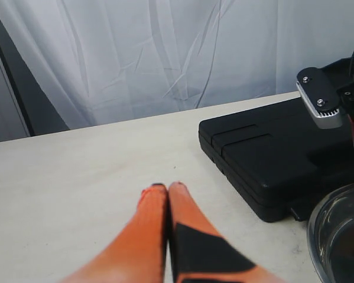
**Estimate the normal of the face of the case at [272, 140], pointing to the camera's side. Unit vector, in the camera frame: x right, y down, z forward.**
x=-0.11, y=-0.86, z=-0.50

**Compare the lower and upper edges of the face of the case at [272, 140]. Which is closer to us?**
The lower edge.

